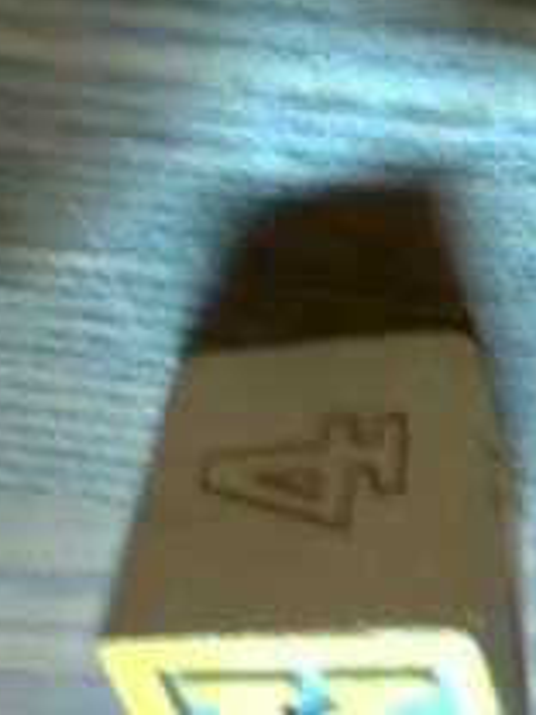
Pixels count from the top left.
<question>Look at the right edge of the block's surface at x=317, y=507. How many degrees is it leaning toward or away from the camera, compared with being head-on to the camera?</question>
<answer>10 degrees toward the camera</answer>
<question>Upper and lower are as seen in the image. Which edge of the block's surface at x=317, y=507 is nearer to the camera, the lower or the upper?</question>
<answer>the lower edge</answer>
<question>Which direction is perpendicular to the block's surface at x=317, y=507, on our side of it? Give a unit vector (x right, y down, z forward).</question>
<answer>x=-0.17, y=-0.71, z=-0.68</answer>
